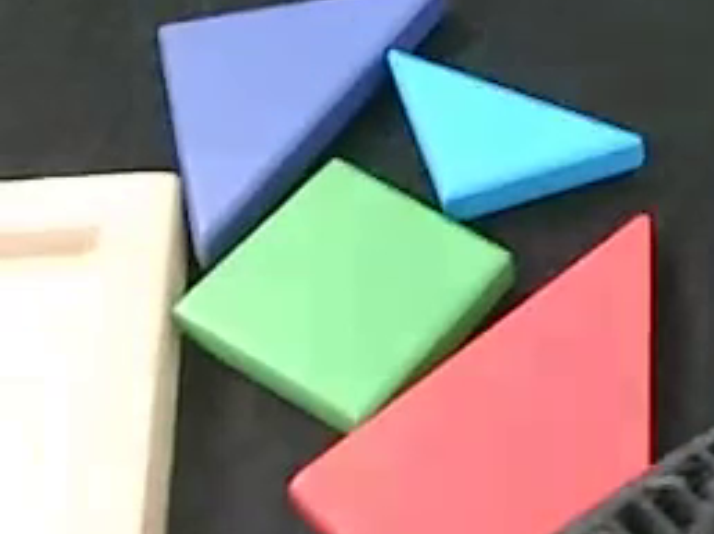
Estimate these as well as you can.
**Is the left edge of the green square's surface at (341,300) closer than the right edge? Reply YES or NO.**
NO

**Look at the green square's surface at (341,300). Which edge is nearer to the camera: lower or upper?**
Lower.

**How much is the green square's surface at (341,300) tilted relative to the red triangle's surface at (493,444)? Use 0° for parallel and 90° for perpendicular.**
1 degree.

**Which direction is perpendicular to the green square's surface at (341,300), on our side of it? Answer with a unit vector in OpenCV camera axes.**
x=-0.21, y=-0.46, z=-0.86

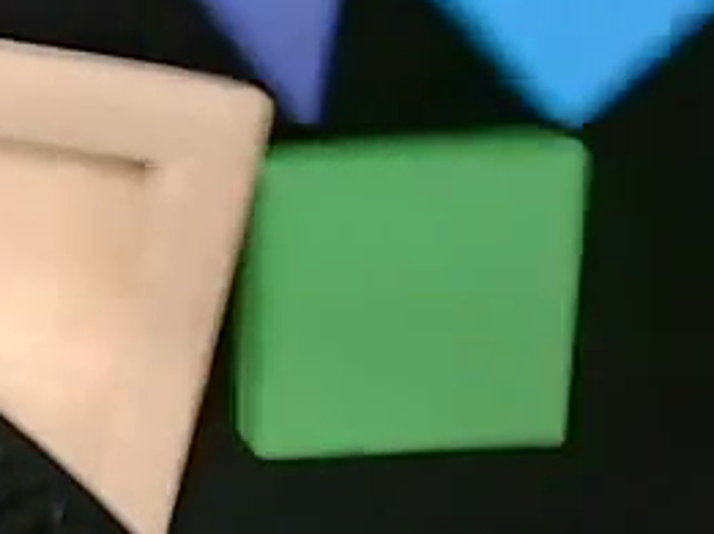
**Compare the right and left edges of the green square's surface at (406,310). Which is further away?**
Right.

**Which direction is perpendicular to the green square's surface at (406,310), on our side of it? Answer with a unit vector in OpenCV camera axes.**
x=0.34, y=0.35, z=-0.87

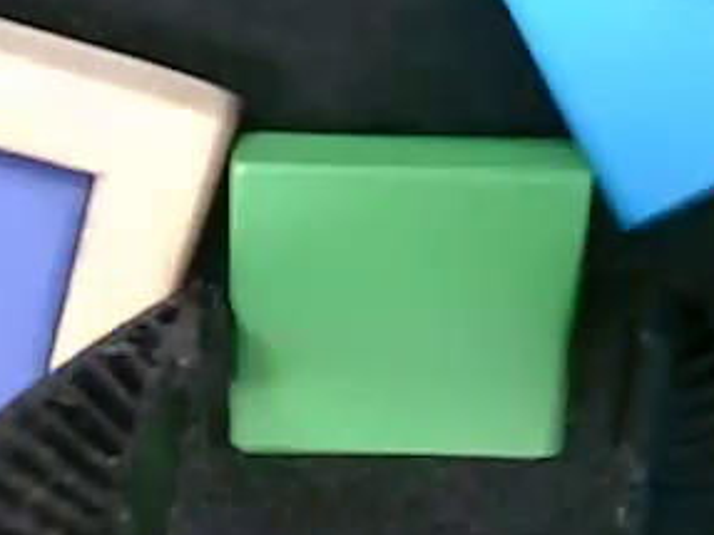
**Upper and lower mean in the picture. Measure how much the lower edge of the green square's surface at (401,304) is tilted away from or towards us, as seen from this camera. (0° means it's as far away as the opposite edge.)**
30 degrees away.

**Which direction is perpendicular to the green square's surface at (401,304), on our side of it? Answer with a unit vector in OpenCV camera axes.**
x=0.01, y=0.48, z=-0.88

